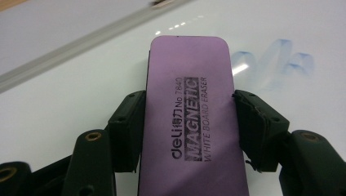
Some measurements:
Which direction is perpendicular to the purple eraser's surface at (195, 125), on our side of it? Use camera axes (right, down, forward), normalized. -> (0.02, -0.42, -0.91)
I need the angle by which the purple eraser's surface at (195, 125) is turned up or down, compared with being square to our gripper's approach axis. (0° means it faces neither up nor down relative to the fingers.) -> 42° up.
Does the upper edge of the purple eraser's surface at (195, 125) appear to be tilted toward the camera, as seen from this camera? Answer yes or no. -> No.
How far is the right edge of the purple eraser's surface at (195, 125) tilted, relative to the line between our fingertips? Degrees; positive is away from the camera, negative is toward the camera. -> 1
